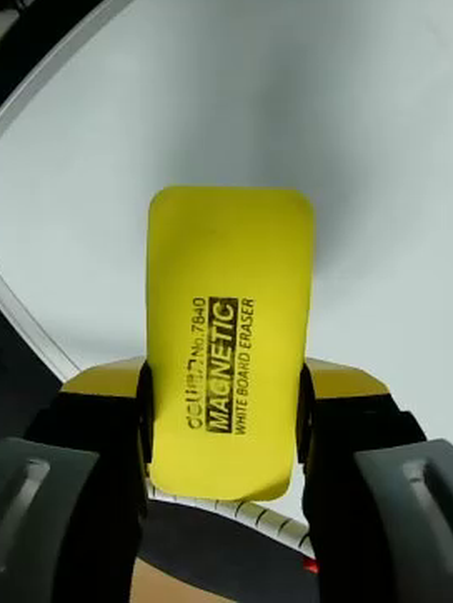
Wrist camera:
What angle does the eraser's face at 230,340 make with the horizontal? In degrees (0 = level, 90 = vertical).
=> 5°
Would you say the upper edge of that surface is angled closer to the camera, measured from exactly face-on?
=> yes
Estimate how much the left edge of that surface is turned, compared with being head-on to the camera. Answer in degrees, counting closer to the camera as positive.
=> -1
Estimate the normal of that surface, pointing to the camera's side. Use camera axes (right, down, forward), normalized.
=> [-0.04, 0.19, -0.98]
